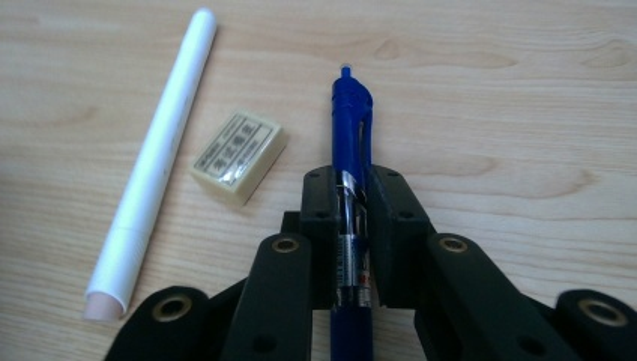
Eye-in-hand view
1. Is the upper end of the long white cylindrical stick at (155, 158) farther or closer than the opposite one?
farther
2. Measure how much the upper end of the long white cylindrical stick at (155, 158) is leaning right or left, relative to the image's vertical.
19° right
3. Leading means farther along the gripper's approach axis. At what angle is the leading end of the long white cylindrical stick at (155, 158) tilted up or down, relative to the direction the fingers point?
43° up
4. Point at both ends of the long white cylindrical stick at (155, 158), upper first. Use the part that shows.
(208, 10) and (99, 320)
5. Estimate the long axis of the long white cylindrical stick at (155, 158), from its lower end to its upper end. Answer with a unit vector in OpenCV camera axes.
x=0.05, y=-0.87, z=0.49
